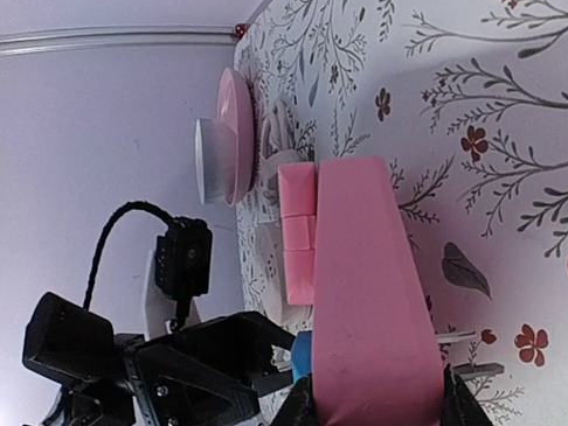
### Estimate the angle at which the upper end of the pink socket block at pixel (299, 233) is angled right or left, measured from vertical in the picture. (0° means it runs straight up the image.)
0 degrees

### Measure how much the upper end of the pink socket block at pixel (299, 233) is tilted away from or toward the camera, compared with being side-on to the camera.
Away from the camera by 4 degrees

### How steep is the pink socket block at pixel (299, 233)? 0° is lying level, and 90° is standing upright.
8 degrees

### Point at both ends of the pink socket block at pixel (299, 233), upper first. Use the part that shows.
(300, 162) and (299, 305)

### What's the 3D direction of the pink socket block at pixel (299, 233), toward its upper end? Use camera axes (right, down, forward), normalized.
[0.02, -0.99, 0.12]

